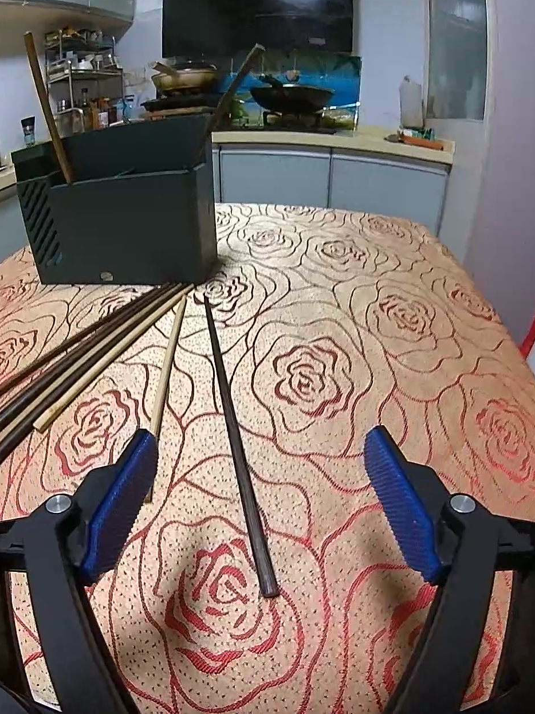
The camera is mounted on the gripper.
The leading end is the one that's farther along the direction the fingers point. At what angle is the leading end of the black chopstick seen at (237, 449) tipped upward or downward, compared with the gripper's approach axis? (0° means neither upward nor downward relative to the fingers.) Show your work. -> Ends: upper (206, 296); lower (273, 597)
Axis, lower to upper (right, down, forward): x=-0.23, y=-0.60, z=0.76
Fingers: x=-0.02, y=-0.29, z=0.96
Result: 21° up.
